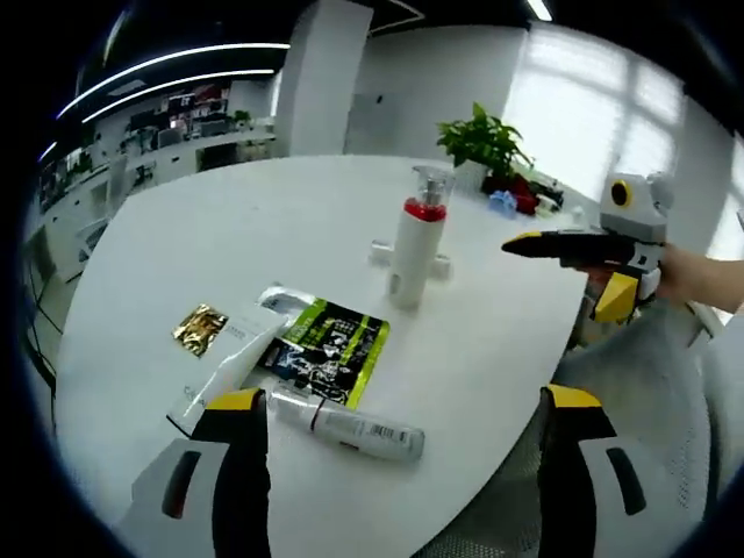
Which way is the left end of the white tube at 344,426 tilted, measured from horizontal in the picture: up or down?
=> up
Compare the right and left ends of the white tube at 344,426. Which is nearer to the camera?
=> right
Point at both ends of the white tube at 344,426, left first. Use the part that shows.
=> 269,393 and 422,449
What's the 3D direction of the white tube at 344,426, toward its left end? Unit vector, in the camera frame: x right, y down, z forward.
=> [-0.94, -0.25, 0.22]
